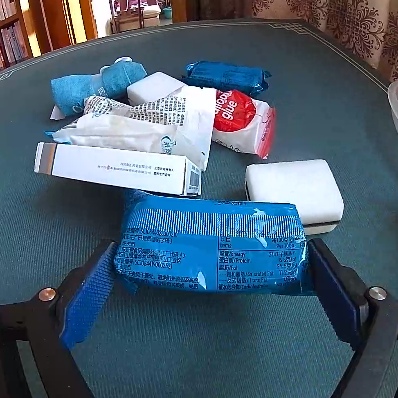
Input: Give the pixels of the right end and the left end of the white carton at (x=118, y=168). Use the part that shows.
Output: (x=202, y=179) and (x=34, y=157)
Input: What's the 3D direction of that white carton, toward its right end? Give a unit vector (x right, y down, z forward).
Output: (0.99, 0.12, -0.11)
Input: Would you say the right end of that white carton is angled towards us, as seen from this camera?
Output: yes
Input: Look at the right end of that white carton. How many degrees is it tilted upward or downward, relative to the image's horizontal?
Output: downward by 7°
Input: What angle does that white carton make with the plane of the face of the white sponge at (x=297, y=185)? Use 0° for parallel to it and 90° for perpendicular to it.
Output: 1°
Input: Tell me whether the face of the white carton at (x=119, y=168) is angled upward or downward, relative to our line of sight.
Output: upward
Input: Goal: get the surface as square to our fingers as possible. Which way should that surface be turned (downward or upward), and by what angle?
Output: turn it downward by 30°
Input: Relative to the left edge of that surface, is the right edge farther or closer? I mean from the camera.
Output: closer
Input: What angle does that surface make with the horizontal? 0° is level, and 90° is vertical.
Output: 26°
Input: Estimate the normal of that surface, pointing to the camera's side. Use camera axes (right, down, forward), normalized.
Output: (-0.09, -0.14, -0.99)
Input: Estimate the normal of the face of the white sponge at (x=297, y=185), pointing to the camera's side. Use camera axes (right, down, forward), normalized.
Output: (-0.04, -0.53, -0.85)
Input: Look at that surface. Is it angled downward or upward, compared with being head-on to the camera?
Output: upward
